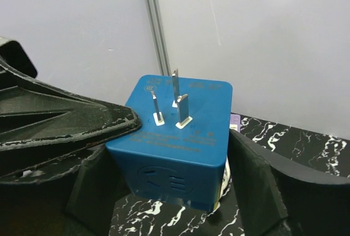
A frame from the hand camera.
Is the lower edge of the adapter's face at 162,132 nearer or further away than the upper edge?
Nearer.

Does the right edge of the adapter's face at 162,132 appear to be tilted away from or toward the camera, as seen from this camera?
Toward the camera.

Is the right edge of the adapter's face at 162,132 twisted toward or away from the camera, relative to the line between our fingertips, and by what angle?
Toward the camera by 4°.

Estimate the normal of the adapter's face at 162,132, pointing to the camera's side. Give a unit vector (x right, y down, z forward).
x=-0.09, y=-0.66, z=-0.75

